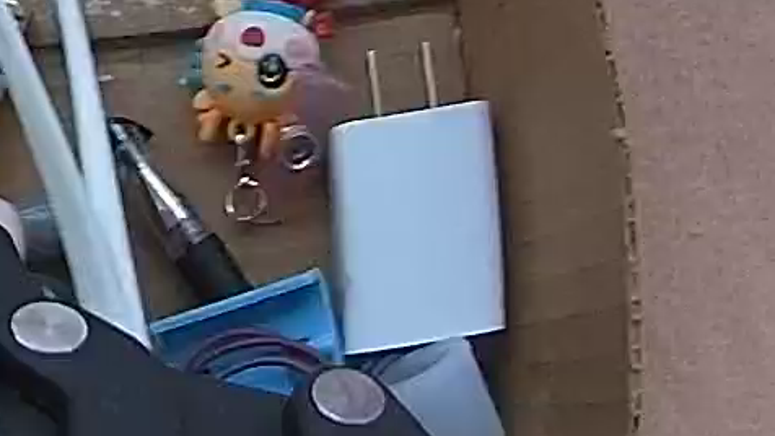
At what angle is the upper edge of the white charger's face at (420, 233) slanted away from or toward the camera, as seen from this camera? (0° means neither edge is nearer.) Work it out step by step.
Normal (right, down, forward): (0.14, -0.14, -0.98)
Result: away by 7°
